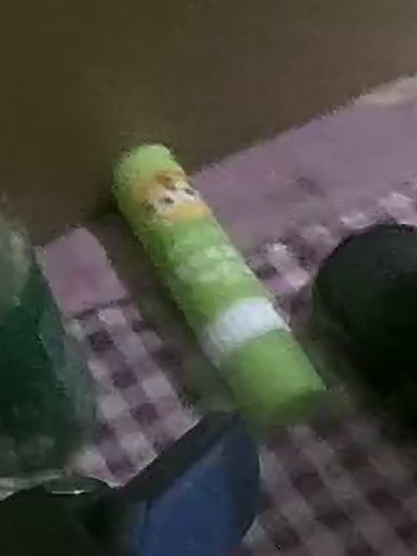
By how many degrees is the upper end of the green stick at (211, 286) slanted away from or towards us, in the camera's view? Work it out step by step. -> Ends: upper (126, 152); lower (299, 419)
Axis, lower to upper (right, down, forward): (-0.47, -0.72, 0.51)
Result: 31° away
